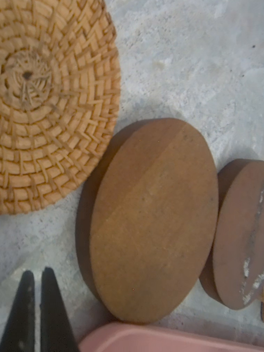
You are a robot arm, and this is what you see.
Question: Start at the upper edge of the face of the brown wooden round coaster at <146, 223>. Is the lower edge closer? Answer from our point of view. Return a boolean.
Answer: False

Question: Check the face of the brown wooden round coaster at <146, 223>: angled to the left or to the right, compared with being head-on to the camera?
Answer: Right.

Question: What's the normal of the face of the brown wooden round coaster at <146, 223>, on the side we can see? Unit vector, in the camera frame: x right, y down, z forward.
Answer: (0.72, 0.18, -0.67)

